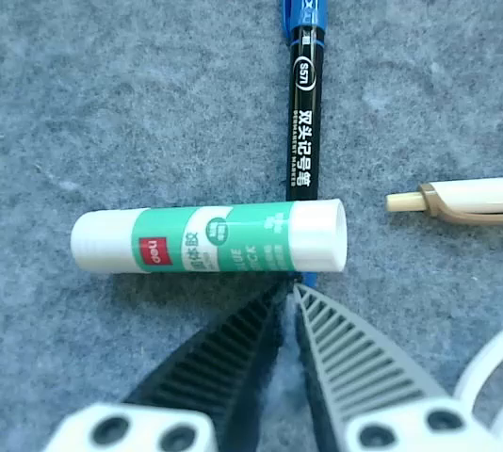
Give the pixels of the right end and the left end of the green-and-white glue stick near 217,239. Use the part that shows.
346,236 and 71,243
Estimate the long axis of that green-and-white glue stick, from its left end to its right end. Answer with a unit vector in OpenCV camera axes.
(0.95, -0.03, -0.31)
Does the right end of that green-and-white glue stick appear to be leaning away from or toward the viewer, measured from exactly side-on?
toward
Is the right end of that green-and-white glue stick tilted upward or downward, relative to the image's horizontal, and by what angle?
1 degree up
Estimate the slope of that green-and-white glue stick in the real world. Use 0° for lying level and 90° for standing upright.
6 degrees
